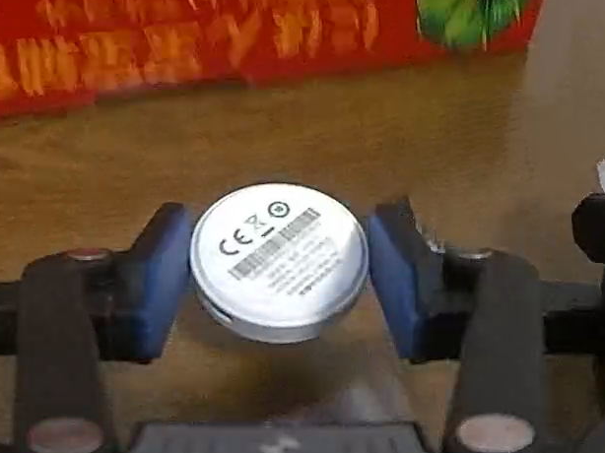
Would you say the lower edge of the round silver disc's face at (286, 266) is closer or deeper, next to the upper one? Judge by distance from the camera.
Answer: closer
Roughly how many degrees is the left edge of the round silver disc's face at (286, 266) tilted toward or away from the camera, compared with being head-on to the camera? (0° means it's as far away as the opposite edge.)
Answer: 3 deg toward the camera
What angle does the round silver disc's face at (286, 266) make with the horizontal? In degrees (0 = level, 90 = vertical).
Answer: 8 deg
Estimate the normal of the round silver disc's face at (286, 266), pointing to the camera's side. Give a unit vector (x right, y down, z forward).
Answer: (0.06, -0.59, -0.81)
